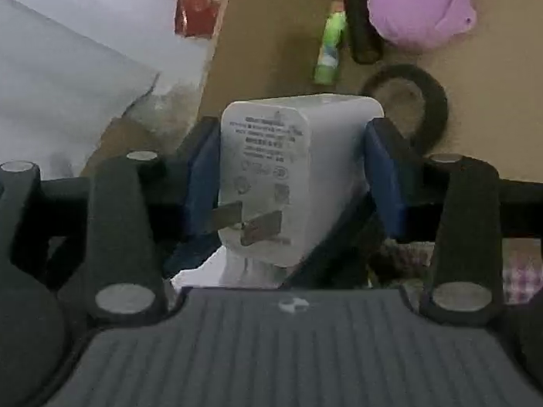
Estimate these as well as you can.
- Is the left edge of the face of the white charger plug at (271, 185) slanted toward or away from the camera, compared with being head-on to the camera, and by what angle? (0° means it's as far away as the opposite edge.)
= away by 23 deg
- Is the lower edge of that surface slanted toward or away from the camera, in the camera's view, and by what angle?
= away by 8 deg
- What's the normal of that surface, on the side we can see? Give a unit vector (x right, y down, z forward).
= (-0.38, 0.16, -0.91)
